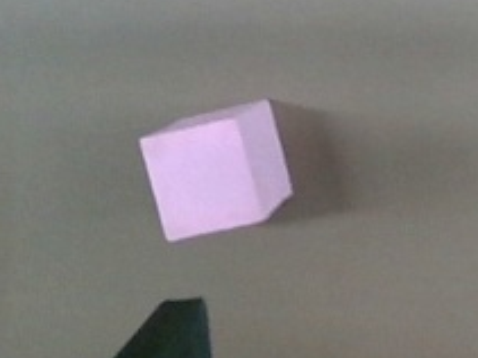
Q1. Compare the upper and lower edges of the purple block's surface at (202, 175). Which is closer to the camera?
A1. The upper edge.

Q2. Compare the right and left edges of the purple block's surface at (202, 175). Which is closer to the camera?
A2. The right edge.

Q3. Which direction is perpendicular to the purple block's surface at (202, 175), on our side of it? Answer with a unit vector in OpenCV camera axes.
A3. (-0.29, 0.30, -0.91)

